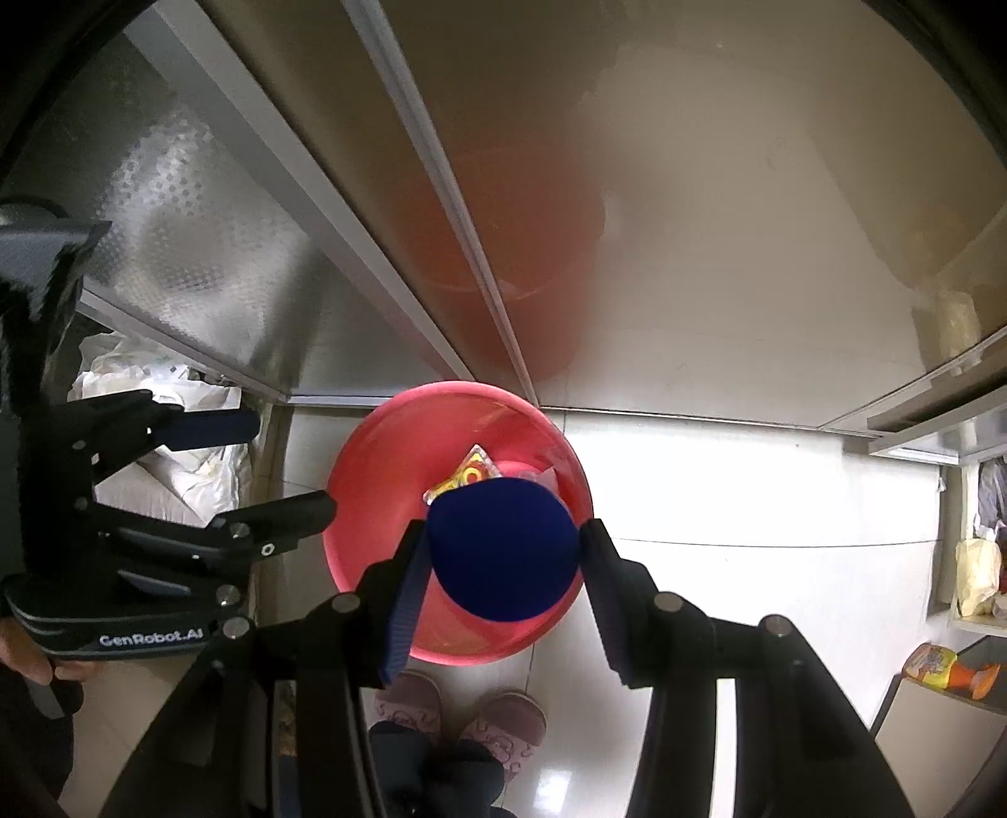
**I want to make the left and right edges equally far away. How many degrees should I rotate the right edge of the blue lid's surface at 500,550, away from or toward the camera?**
Turn it away from the camera by 3 degrees.

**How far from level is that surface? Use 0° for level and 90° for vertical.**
7 degrees.

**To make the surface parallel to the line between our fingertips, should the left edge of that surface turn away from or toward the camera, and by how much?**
Turn it toward the camera by 2 degrees.

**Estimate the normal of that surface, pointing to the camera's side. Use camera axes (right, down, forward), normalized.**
[-0.04, -0.21, -0.98]

